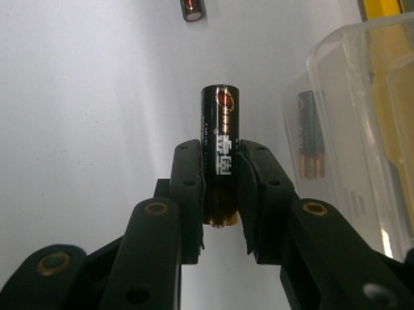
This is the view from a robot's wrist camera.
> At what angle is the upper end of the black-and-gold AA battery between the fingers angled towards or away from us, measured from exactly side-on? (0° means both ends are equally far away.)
away from us by 1°
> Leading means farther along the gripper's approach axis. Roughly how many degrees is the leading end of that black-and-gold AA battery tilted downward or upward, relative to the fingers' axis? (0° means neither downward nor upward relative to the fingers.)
upward by 71°
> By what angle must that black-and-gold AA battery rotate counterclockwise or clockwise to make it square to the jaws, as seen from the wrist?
0°
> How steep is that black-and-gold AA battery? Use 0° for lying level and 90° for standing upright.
0°
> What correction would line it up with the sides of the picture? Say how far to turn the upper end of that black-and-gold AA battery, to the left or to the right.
0°
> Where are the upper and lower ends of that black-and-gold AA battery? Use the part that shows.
[221, 85] and [221, 226]
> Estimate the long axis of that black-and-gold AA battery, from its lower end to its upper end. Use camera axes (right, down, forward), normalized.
x=0.00, y=-1.00, z=0.02
